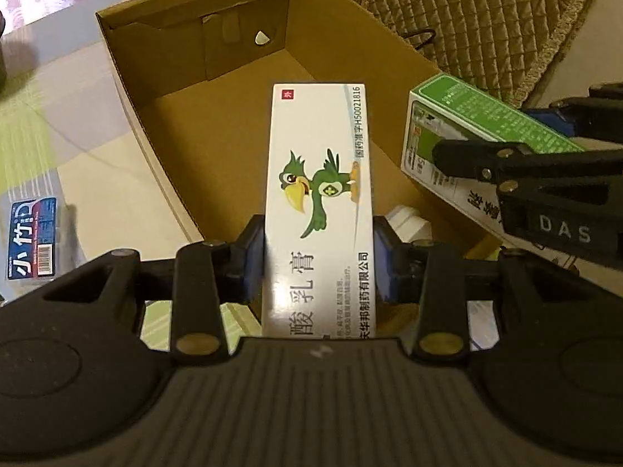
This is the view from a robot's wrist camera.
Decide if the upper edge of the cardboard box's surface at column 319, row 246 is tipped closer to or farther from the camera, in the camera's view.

Farther

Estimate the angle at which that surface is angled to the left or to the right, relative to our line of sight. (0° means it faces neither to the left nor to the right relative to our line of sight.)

Left by 1 deg

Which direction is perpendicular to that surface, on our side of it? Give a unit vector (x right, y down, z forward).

x=-0.03, y=-0.20, z=-0.98

